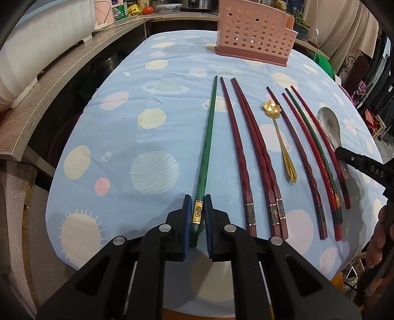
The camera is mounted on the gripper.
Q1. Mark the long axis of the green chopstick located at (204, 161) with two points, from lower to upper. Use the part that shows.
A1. (192, 247) and (215, 75)

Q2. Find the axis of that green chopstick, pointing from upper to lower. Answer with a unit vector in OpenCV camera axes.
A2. x=-0.14, y=0.87, z=-0.47

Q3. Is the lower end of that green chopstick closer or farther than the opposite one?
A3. Closer

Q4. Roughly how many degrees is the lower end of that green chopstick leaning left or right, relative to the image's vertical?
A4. Left by 8°

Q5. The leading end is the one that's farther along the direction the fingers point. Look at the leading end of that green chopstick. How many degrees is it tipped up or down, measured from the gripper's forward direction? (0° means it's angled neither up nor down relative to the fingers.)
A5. Up by 46°

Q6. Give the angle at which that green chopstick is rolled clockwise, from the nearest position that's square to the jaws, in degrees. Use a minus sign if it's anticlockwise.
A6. 11

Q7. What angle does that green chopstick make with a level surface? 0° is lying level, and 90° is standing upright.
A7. 0°

